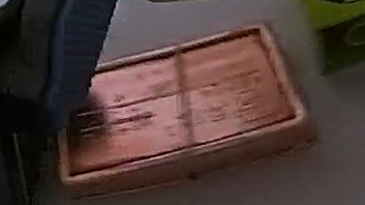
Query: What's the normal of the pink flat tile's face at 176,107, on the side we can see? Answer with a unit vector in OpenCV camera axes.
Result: x=-0.22, y=-0.46, z=-0.86
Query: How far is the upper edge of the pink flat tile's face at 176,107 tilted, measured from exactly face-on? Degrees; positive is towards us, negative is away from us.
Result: -28
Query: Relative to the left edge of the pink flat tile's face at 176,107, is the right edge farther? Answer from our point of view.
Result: No.
